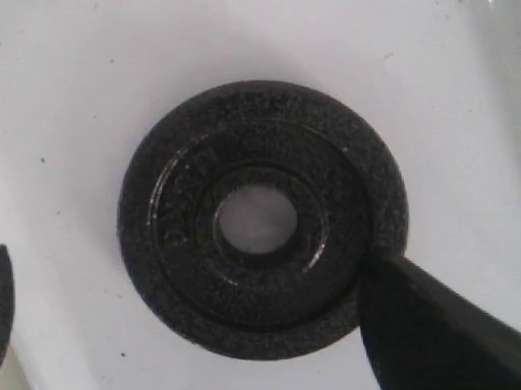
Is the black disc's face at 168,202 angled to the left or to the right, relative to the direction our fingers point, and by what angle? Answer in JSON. {"direction": "left", "degrees": 5}
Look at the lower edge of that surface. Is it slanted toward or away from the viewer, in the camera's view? Away.
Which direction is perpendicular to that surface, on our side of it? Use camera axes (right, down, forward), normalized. (0.05, 0.22, -0.97)
